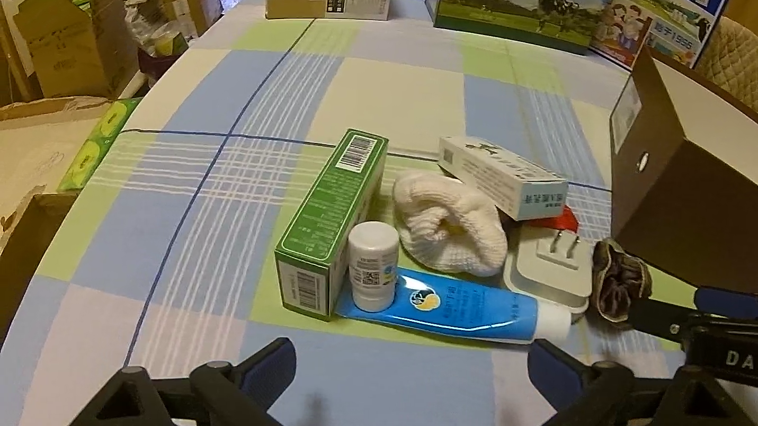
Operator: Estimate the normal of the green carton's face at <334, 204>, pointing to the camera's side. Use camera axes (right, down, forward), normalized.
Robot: (0.13, -0.68, -0.72)
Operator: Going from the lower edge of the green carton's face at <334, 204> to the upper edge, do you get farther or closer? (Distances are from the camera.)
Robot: farther
